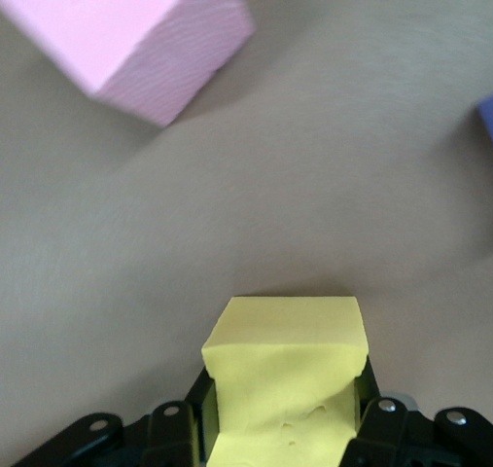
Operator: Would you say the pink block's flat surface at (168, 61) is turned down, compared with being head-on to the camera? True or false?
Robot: true
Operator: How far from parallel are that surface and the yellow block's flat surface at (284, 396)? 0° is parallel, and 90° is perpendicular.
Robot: 89°
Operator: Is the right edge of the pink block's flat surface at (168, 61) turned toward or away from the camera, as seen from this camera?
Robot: away
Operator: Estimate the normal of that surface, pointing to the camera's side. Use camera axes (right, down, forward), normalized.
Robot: [0.71, 0.70, -0.06]
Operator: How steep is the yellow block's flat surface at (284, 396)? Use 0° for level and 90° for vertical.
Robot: 1°
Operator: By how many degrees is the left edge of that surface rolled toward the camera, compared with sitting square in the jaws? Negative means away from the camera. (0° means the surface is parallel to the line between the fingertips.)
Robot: -2
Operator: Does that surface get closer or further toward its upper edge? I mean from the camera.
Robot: closer
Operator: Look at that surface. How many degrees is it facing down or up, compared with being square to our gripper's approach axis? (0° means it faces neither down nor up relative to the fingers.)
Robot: 0°
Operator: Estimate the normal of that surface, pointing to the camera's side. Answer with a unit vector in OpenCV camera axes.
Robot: [-0.19, 0.12, -0.97]
